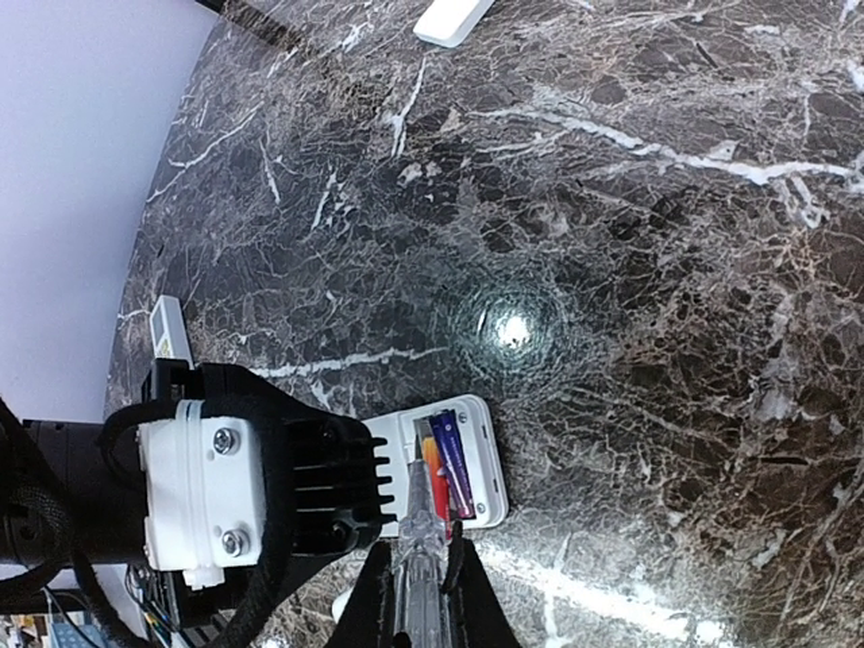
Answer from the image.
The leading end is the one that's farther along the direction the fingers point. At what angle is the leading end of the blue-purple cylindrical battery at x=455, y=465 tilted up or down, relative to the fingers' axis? 42 deg up
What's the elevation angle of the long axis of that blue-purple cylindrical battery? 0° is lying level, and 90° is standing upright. 0 deg
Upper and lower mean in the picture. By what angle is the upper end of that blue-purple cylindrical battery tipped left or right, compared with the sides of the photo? 15 deg left
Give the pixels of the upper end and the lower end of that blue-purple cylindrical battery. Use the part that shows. x=441, y=412 and x=469, y=518
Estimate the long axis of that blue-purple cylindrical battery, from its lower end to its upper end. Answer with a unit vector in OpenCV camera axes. [-0.25, -0.90, 0.37]
